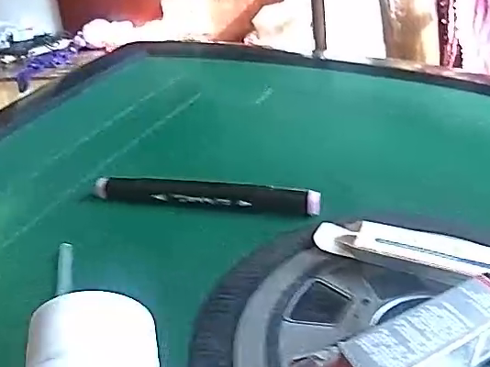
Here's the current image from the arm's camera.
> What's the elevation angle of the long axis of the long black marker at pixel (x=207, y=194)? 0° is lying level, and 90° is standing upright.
0°
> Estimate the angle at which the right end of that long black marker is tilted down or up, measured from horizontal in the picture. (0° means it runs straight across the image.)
down by 4°
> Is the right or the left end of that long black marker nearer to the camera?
the right end
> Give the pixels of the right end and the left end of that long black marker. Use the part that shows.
(x=320, y=204) and (x=94, y=187)
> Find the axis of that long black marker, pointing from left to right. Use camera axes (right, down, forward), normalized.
(0.98, 0.06, -0.20)
